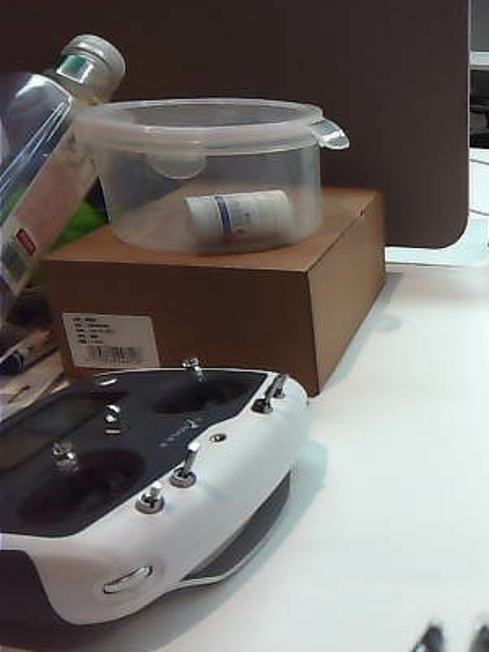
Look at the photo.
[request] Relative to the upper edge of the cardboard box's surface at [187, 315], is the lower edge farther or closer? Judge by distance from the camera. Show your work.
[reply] Normal (right, down, forward): [-0.34, 0.38, -0.86]
Result: Farther
